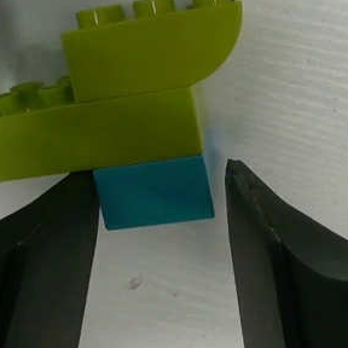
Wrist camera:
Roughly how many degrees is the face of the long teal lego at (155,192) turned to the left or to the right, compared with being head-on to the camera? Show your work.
Normal (right, down, forward): [-0.05, 0.47, -0.88]
Result: 5° left
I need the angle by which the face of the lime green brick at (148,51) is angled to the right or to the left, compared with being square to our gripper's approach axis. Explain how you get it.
Normal (right, down, forward): [-0.10, 0.38, -0.92]
Fingers: [0.00, -0.84, 0.54]
Result: 6° left
